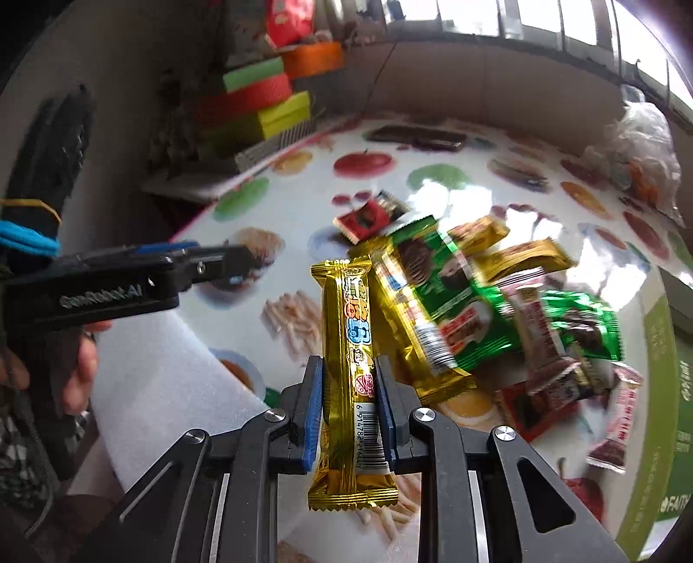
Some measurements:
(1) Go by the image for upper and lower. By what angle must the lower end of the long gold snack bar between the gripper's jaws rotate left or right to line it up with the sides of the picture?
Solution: Turn it left by 3 degrees.
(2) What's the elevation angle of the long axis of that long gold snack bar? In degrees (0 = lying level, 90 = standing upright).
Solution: 5 degrees.
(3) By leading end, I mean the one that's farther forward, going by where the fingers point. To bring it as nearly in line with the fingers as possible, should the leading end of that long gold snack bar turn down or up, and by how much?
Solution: Turn it down by 41 degrees.
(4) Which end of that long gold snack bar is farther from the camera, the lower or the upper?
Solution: The upper end.
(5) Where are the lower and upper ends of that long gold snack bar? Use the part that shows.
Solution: column 355, row 514 and column 343, row 257
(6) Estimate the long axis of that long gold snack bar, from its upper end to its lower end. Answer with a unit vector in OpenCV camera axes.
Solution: x=0.04, y=0.80, z=-0.60
